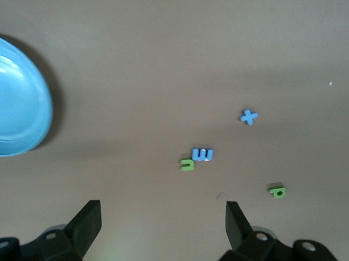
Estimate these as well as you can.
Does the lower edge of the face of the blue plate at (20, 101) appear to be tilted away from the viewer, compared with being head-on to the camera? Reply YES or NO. YES
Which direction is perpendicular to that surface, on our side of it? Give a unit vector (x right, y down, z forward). x=0.01, y=0.29, z=-0.96
